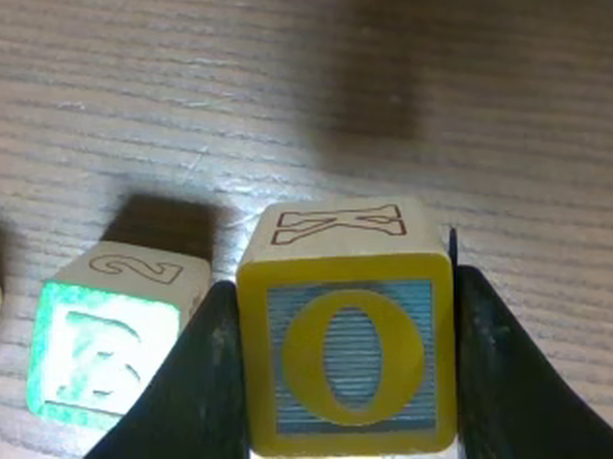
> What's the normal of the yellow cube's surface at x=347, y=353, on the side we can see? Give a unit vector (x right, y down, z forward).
(-0.03, 0.25, -0.97)
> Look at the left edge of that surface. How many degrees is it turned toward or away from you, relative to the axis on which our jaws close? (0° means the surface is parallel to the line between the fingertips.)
toward by 1 degree
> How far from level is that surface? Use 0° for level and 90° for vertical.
3 degrees
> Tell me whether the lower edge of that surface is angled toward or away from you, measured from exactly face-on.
away
